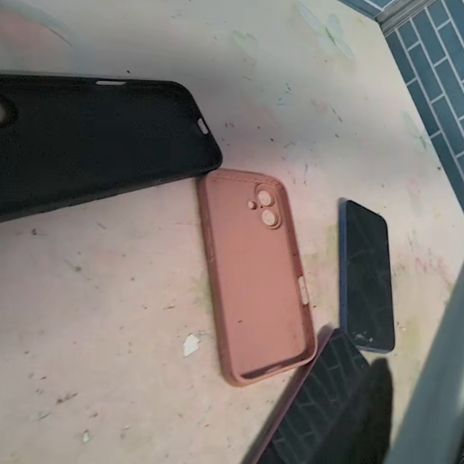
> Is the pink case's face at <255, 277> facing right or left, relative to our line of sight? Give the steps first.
Normal (right, down, forward): (0.58, -0.36, -0.73)
Result: Right
